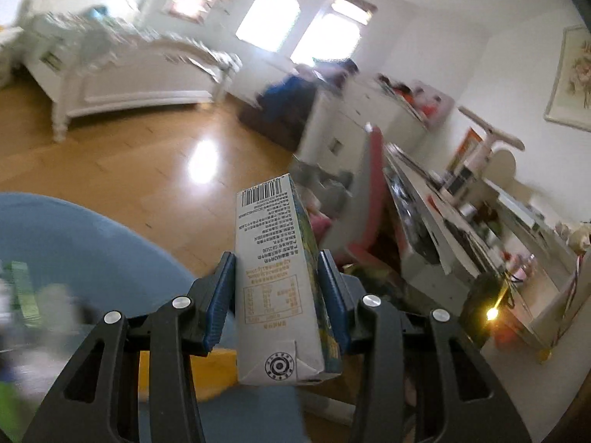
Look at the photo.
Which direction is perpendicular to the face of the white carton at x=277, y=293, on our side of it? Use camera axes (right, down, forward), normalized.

[-0.32, -0.59, -0.75]

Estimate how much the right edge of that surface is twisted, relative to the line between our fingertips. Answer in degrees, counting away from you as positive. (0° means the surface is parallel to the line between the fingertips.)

-23

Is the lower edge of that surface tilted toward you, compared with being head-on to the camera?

yes

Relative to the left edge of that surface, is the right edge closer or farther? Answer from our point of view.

closer

